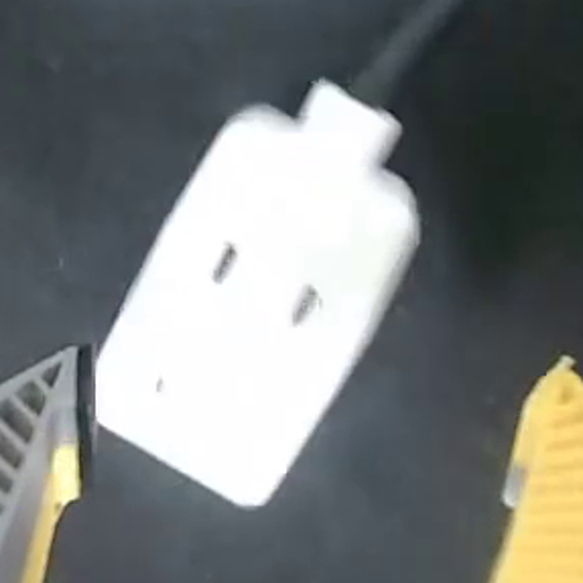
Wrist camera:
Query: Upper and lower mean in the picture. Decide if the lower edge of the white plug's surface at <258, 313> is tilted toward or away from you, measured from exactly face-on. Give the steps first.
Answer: Normal (right, down, forward): [-0.11, 0.20, -0.97]
Result: away from me
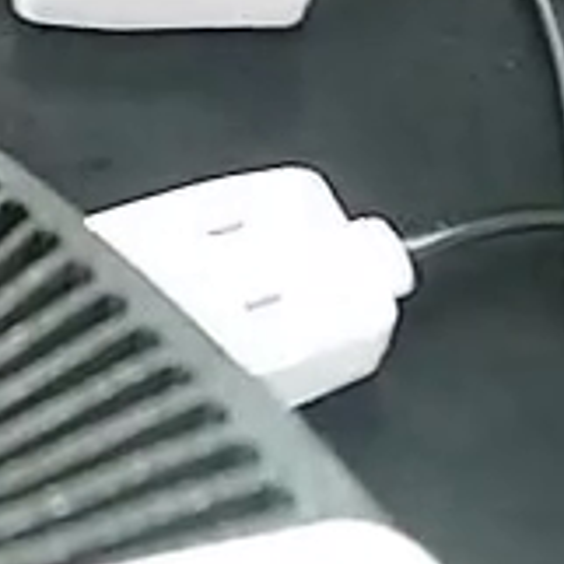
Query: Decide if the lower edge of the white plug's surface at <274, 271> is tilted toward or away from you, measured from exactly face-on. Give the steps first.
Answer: Normal (right, down, forward): [0.21, -0.47, -0.86]
Result: toward me
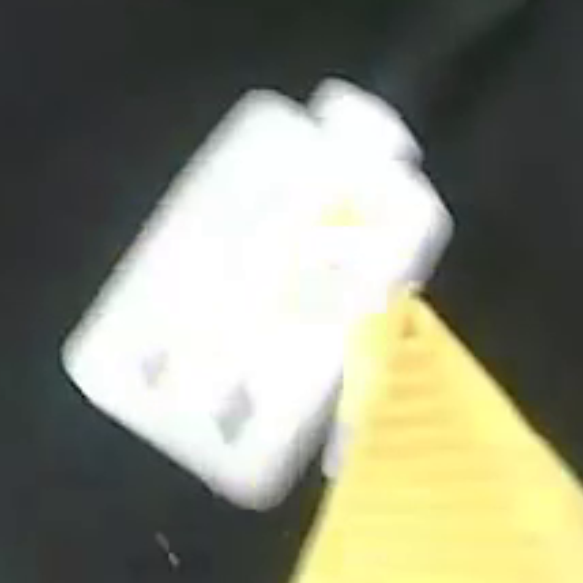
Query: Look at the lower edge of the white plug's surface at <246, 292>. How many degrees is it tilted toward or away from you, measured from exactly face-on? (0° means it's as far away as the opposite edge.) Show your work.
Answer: Normal (right, down, forward): [0.10, -0.09, -0.99]
Result: toward me by 5 degrees
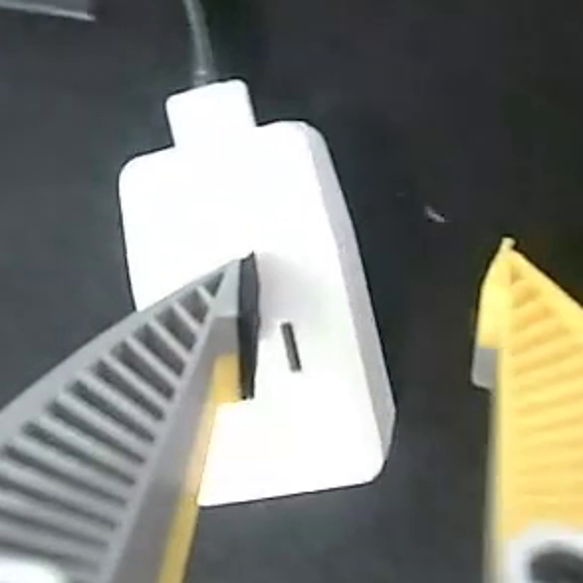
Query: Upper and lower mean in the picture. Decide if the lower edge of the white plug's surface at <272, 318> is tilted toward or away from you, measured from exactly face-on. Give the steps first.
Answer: Normal (right, down, forward): [-0.14, 0.17, -0.98]
Result: away from me
